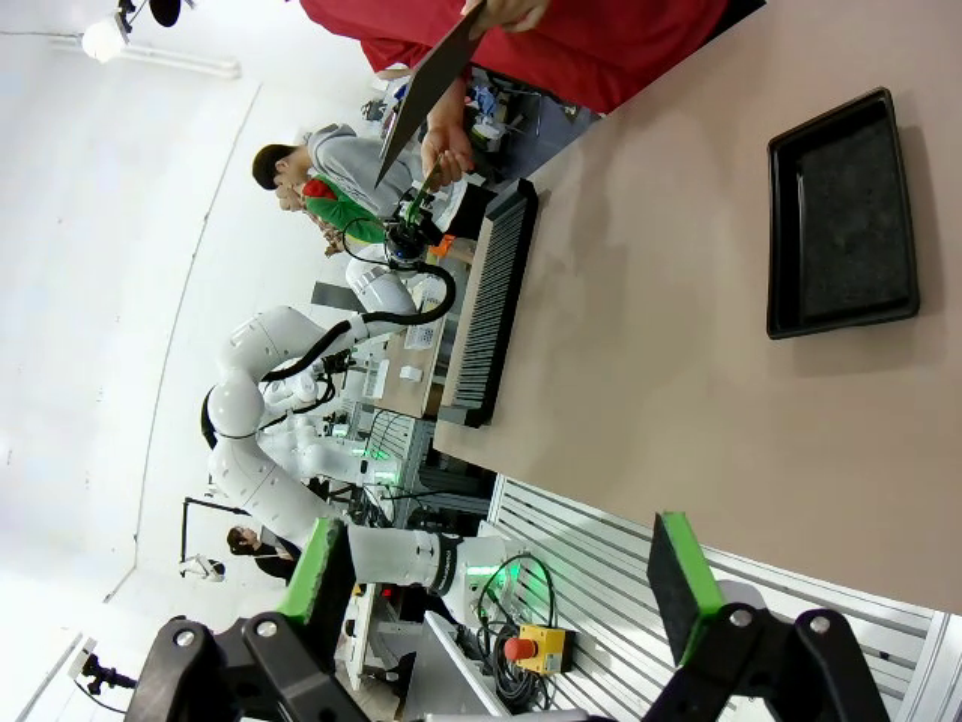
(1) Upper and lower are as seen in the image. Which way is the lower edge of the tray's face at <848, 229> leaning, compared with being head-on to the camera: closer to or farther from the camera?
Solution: Closer to the camera
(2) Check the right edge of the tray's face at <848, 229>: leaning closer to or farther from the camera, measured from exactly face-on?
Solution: Closer to the camera
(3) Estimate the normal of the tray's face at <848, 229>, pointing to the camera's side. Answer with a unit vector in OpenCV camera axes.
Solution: (-0.93, -0.23, -0.30)
